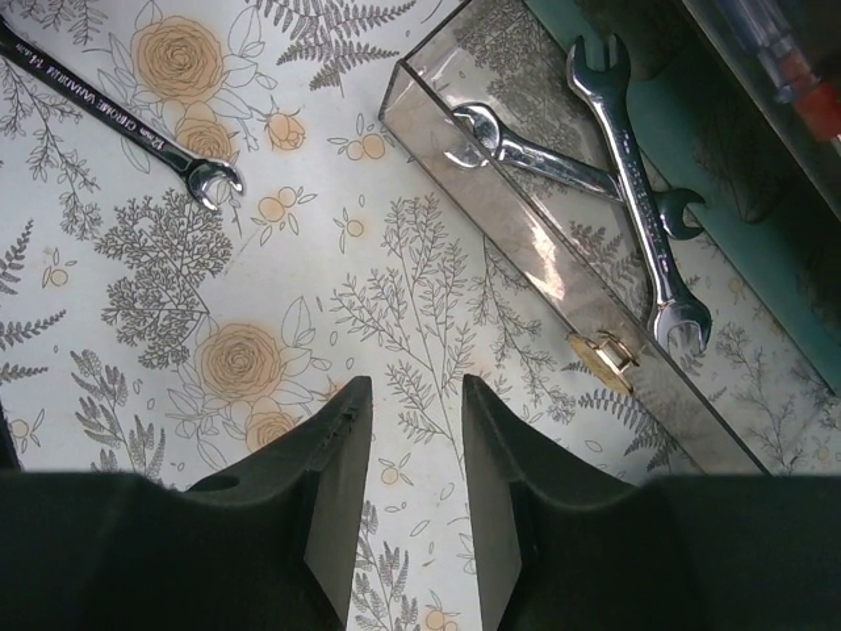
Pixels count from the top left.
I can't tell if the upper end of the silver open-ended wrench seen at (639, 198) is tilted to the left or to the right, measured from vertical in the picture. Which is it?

to the left

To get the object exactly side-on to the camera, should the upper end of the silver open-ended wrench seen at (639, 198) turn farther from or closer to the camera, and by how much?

turn it 8 deg farther from the camera

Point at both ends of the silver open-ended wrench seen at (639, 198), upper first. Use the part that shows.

(587, 34) and (688, 354)

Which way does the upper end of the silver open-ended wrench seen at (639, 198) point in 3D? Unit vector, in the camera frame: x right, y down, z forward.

x=-0.38, y=-0.91, z=-0.18

